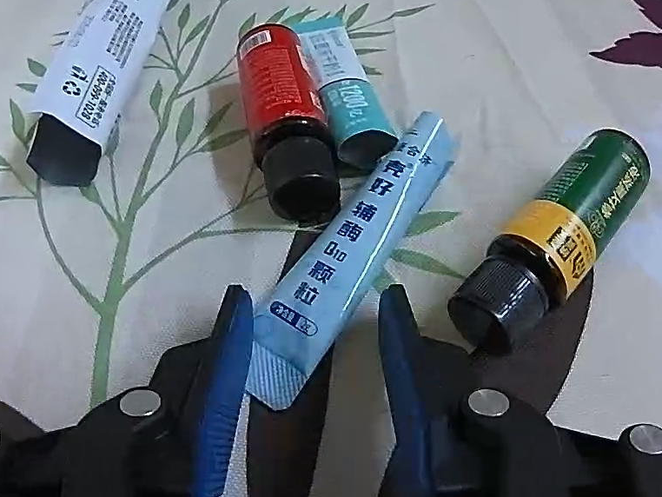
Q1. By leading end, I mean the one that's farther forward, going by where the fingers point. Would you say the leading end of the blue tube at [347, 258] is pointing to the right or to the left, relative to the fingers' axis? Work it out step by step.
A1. Ends: upper [442, 119]; lower [247, 393]
Axis, lower to upper (right, down, forward): x=0.55, y=-0.75, z=0.37
Fingers: x=-0.03, y=-0.39, z=0.92
Result: To the right.

